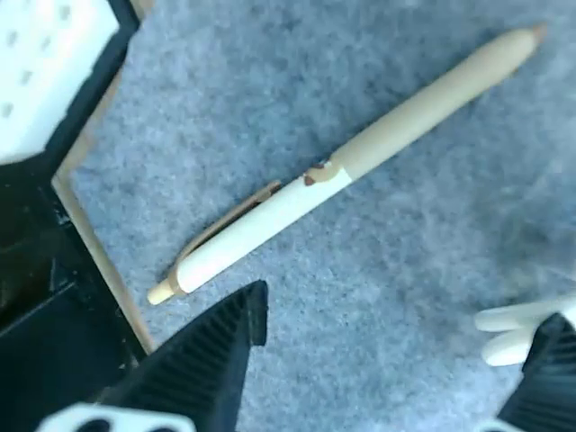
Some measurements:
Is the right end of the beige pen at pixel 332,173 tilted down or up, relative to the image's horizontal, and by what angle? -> 34° up
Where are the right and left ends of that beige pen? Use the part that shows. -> 547,28 and 145,297
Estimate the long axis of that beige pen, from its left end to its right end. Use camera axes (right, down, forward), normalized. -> x=0.82, y=-0.55, z=-0.17
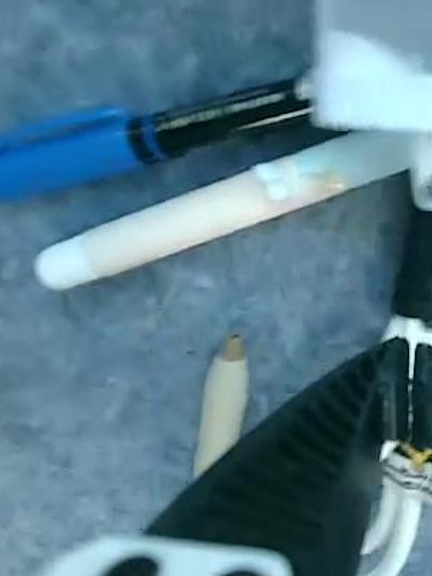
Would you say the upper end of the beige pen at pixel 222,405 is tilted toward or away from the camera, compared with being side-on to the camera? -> toward the camera
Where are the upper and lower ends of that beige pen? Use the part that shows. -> 237,337 and 206,477
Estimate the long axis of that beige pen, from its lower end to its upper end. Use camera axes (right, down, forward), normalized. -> x=0.15, y=-0.88, z=-0.44
